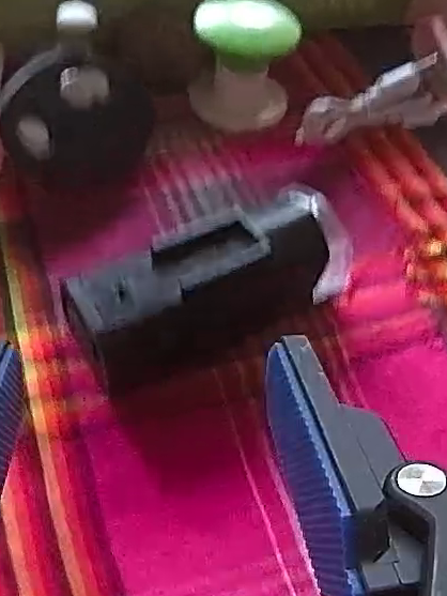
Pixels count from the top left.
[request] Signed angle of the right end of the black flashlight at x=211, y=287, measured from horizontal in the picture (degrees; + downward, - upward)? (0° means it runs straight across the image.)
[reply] -25
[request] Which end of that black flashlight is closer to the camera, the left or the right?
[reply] left
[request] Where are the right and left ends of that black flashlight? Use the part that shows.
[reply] x=341, y=225 and x=80, y=346
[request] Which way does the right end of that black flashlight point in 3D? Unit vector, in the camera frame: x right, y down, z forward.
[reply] (0.84, -0.40, 0.37)
